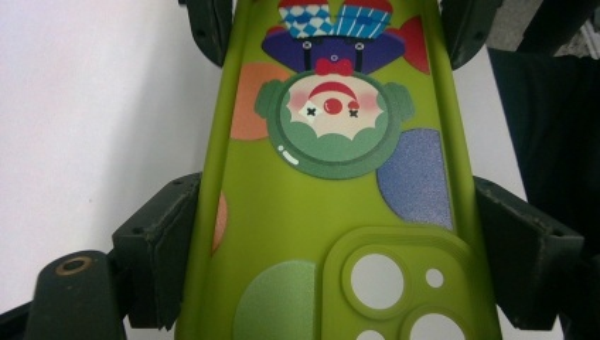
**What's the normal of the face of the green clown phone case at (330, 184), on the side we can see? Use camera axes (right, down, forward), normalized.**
(-0.05, -0.41, -0.91)

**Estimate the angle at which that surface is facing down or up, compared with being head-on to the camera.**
21 deg up

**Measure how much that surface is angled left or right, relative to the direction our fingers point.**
4 deg left

